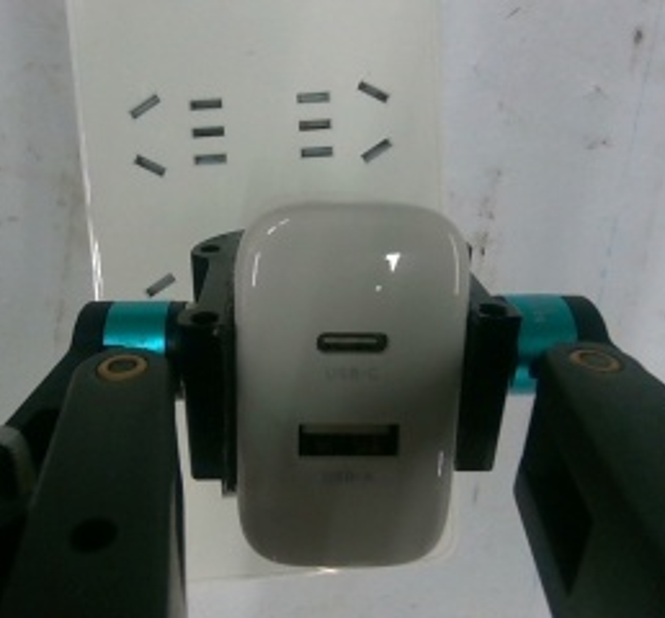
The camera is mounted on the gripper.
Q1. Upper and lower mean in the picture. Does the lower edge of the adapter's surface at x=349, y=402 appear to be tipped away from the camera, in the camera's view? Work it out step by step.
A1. Normal (right, down, forward): [0.08, 0.17, -0.98]
Result: Yep.

